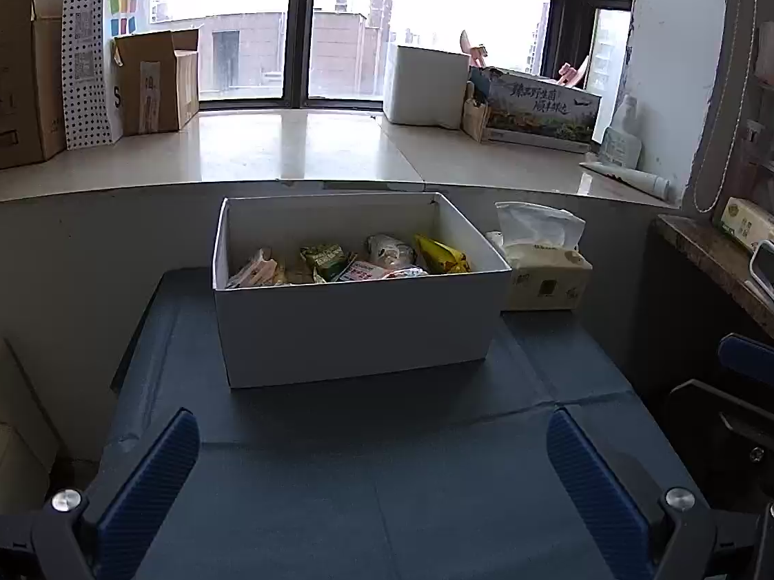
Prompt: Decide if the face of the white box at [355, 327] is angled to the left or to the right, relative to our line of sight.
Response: Right.

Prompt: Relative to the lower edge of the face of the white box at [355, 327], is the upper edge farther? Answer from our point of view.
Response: No.

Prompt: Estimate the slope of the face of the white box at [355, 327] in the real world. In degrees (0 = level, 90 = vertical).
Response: 90°.

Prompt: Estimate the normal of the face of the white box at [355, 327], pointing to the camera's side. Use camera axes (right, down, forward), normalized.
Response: (0.28, 0.56, -0.78)

